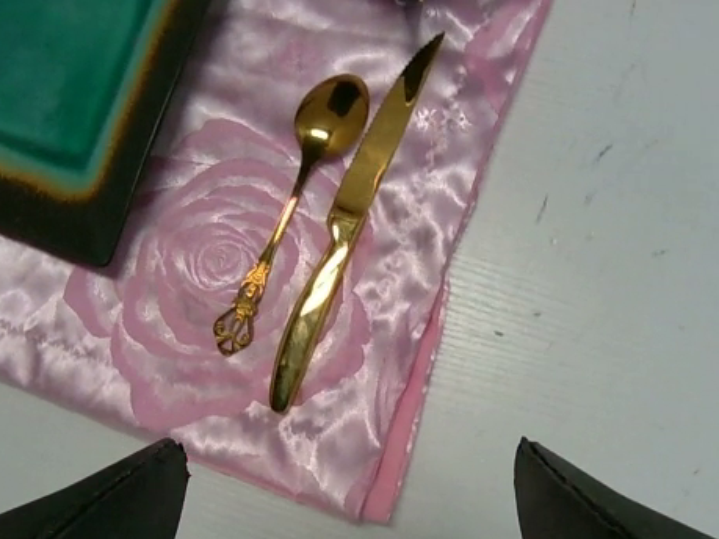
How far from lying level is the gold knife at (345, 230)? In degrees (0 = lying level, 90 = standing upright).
0 degrees
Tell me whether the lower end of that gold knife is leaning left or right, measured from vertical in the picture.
Left
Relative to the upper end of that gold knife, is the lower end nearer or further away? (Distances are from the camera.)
Nearer
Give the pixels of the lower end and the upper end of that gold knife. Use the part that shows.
(272, 409) and (427, 27)
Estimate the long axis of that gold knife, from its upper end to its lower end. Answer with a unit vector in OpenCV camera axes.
(-0.37, 0.91, -0.18)
